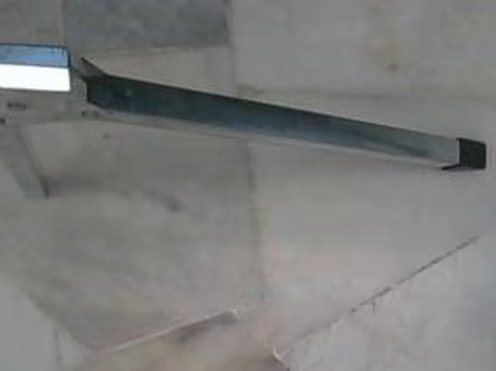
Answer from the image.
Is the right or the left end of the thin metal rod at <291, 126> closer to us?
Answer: the left end
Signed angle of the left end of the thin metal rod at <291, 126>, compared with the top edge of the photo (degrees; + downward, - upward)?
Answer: -9
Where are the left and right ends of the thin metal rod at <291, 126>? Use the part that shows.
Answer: <85, 95> and <486, 157>
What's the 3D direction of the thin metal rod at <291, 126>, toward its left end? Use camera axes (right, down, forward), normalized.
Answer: [-0.81, -0.05, -0.59]
